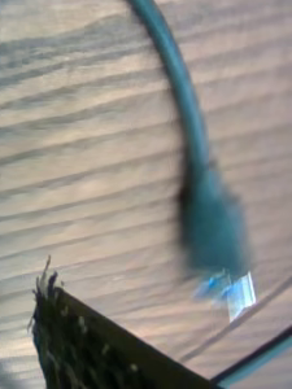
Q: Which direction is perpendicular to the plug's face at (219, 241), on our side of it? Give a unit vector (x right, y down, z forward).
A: [0.62, 0.42, -0.66]
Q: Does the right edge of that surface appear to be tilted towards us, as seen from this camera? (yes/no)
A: No
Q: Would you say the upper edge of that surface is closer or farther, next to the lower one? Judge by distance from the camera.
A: Closer
